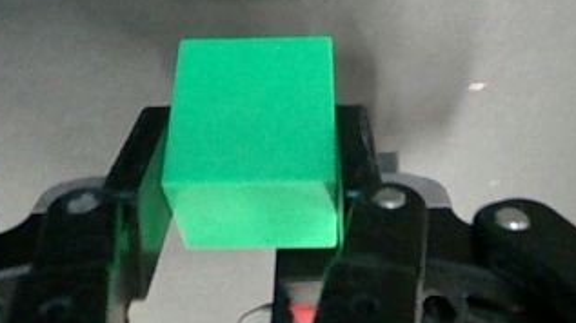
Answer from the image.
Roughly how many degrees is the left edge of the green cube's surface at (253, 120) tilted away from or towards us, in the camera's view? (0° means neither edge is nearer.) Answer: 6 deg away from us
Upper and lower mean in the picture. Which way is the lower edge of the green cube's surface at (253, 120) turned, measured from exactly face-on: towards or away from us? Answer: towards us
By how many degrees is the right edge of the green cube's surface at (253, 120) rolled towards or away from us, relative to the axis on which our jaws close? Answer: 1 deg towards us
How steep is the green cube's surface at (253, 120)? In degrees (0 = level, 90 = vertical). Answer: 86 deg
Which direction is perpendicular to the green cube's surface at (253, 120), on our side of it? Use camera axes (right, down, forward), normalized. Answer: x=-0.05, y=-0.42, z=-0.91
